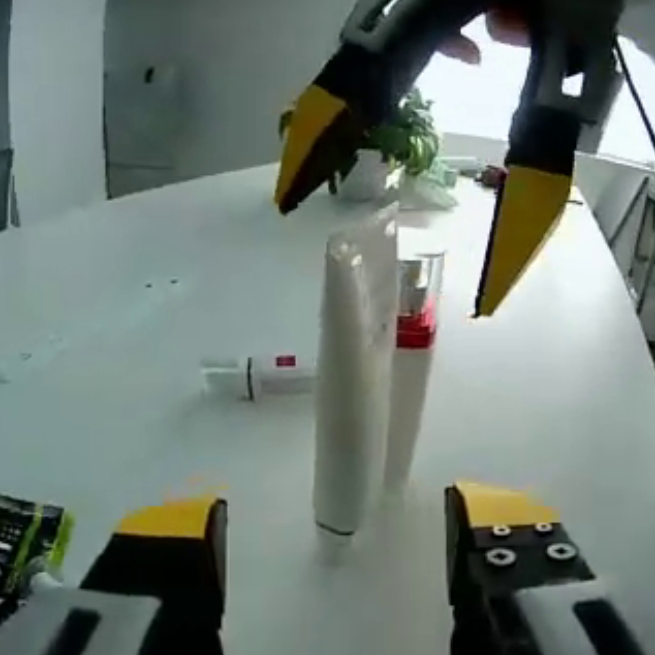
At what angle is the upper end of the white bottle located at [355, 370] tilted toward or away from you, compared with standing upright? 0°
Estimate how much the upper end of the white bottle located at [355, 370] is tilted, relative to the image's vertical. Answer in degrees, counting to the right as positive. 4
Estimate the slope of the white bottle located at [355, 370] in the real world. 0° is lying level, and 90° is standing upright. 89°
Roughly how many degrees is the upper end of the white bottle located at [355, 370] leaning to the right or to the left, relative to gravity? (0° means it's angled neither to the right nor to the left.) Left by 1°
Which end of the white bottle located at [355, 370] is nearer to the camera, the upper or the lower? Upper
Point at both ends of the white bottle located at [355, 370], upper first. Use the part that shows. [364, 203] and [343, 536]
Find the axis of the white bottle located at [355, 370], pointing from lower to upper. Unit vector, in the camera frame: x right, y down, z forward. (0.02, -0.87, -0.49)
